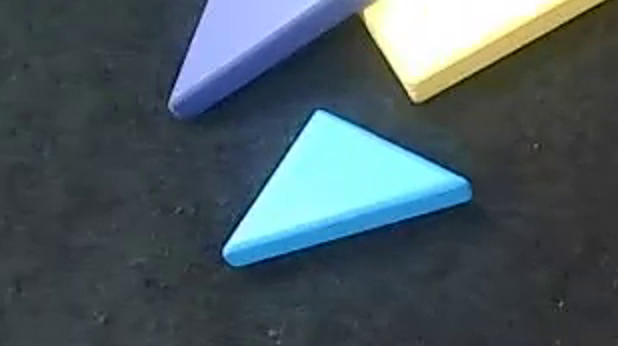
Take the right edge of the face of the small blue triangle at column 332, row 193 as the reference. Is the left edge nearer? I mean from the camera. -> nope
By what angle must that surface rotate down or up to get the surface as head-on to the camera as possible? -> turn it 23 degrees down
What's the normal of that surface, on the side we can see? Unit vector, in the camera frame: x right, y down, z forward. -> x=-0.26, y=-0.40, z=-0.88
